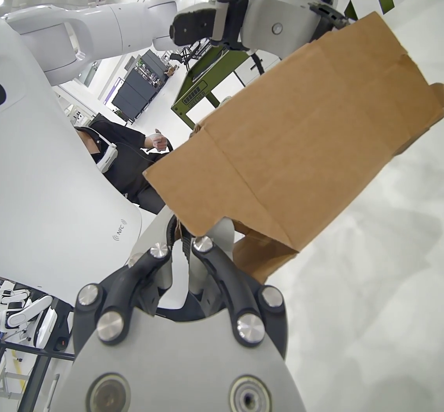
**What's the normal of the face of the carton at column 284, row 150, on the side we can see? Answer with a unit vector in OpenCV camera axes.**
(0.20, 0.03, -0.98)

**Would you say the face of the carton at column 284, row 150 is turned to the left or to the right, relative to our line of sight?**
to the right

